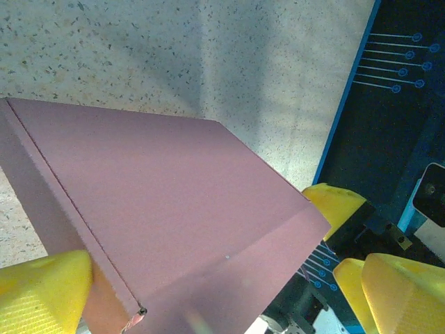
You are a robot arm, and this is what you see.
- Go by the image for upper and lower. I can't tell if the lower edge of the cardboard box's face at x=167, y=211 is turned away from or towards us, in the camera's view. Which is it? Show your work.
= Normal (right, down, forward): (0.46, -0.78, -0.42)
Result: Towards
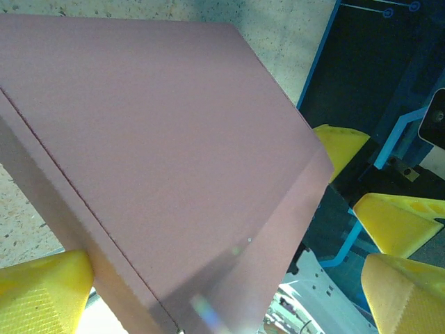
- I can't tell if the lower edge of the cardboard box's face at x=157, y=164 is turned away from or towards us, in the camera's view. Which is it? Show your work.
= Normal (right, down, forward): (0.61, -0.43, -0.67)
Result: Towards
